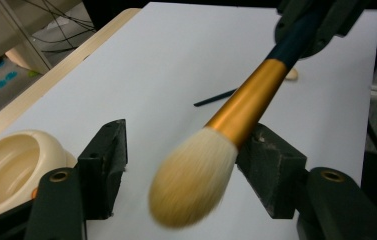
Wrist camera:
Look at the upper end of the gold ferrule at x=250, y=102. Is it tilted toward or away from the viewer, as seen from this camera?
away

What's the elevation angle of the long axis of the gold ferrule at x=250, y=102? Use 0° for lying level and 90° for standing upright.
11 degrees

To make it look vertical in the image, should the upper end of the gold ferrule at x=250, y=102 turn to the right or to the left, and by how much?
turn it left by 36 degrees

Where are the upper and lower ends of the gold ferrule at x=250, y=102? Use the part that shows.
x=280, y=61 and x=223, y=139

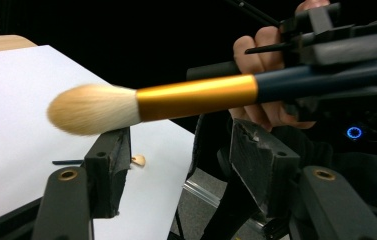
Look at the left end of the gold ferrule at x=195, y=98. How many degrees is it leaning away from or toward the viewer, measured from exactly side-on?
toward by 3 degrees

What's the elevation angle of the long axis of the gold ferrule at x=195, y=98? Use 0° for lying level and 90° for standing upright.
37 degrees

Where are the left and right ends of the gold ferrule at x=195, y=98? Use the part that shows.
x=138, y=108 and x=257, y=89

